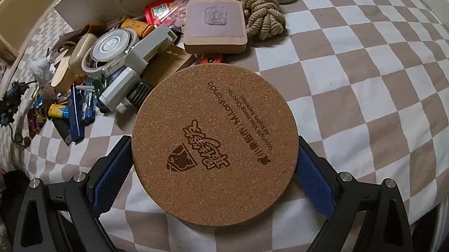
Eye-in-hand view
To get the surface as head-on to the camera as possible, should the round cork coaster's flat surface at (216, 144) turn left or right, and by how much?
Turn it 2 degrees right
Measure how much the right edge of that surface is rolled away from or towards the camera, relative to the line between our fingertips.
3 degrees towards
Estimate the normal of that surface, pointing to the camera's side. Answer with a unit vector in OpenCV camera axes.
(0.00, -0.10, -1.00)
